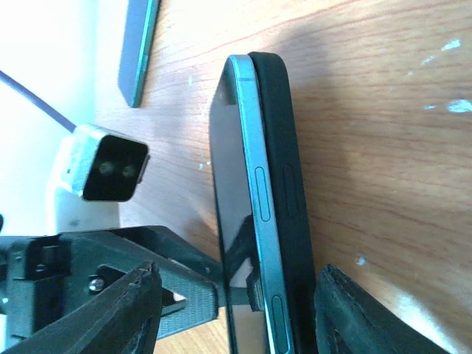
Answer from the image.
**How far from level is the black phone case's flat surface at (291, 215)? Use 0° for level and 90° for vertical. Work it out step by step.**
Normal (right, down, forward): [0.23, -0.15, -0.96]
Up: [-0.80, 0.02, -0.60]
Result: 67°.

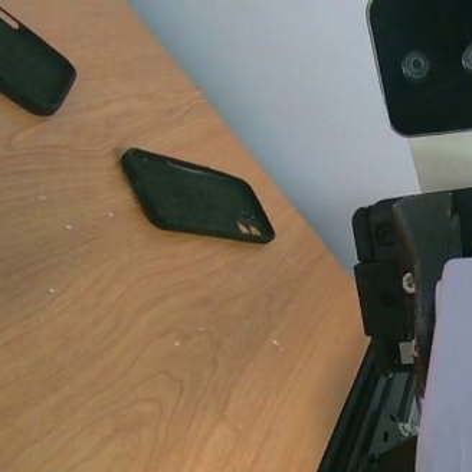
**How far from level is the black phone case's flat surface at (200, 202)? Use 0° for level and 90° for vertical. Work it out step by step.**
Normal (right, down, forward): [0.67, -0.54, -0.50]
Up: [0.66, -0.55, -0.50]
Result: 1°.

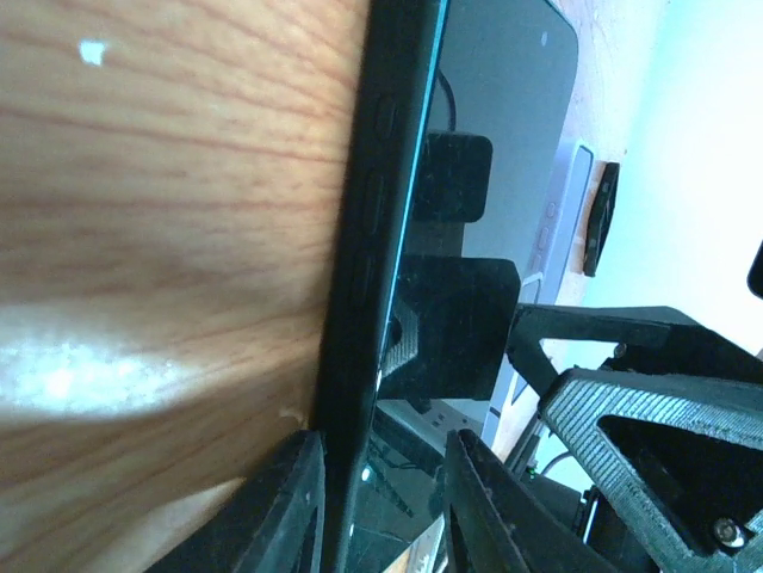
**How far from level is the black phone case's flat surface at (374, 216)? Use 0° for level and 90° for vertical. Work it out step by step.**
Normal (right, down, forward): [-0.28, 0.19, -0.94]
Up: [0.85, 0.27, -0.46]
Result: 75°.

